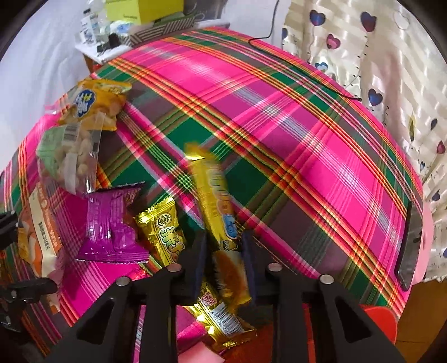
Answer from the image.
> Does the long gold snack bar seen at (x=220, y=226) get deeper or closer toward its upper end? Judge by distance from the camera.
Deeper
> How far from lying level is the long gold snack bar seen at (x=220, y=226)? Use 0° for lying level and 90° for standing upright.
5 degrees
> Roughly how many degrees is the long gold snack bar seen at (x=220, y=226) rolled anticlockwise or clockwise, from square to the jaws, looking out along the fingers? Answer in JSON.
{"direction": "anticlockwise", "degrees": 17}
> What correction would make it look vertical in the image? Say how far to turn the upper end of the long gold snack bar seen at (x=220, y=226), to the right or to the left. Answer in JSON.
{"turn": "right", "degrees": 14}
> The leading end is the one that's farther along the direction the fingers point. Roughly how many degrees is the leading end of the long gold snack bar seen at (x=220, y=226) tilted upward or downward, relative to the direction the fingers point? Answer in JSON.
{"direction": "up", "degrees": 50}
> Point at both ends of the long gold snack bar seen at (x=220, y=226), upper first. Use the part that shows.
(x=200, y=140) and (x=241, y=310)
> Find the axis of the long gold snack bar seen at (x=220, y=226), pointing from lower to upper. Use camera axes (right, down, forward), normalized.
[-0.23, -0.86, 0.45]
